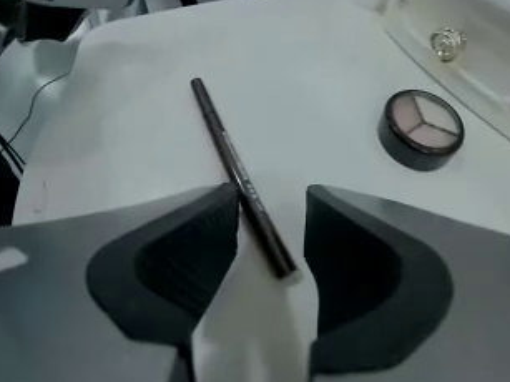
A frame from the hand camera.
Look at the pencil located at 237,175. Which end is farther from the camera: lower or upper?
Upper
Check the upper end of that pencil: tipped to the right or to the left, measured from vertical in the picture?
Left
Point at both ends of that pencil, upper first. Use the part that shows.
195,78 and 289,276
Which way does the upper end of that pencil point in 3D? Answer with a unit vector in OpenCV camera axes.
(-0.43, -0.83, 0.37)
